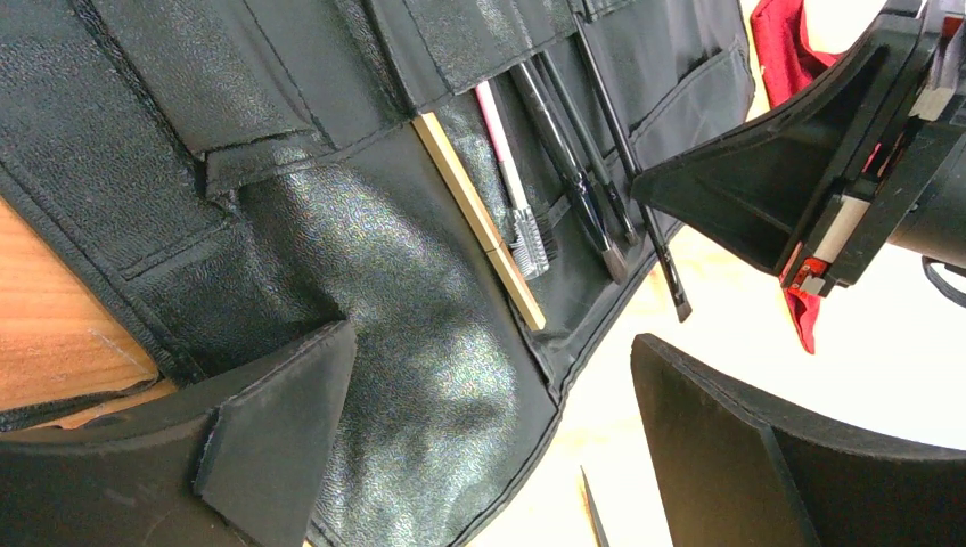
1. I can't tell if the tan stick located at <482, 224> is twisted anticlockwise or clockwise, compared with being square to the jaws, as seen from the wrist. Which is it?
anticlockwise
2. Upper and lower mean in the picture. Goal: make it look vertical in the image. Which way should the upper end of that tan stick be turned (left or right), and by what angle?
turn it 29° right
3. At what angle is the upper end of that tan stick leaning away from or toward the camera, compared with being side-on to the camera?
19° toward
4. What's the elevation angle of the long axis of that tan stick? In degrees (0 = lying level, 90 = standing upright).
1°
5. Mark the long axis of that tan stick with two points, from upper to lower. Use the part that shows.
<421, 115> and <540, 329>
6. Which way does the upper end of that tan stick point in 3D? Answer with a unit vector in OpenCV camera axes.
x=-0.46, y=-0.79, z=-0.39
